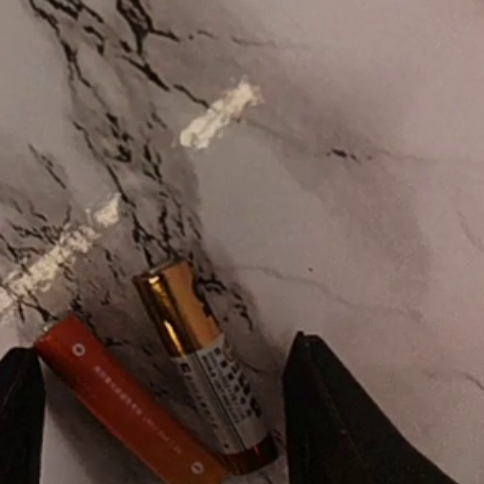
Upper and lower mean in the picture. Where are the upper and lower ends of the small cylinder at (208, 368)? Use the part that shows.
(157, 268) and (262, 467)

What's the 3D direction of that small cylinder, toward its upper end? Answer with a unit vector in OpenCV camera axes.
x=-0.44, y=-0.89, z=-0.15

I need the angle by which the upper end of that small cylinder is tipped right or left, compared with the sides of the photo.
28 degrees left

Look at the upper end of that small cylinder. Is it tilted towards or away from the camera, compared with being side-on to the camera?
towards

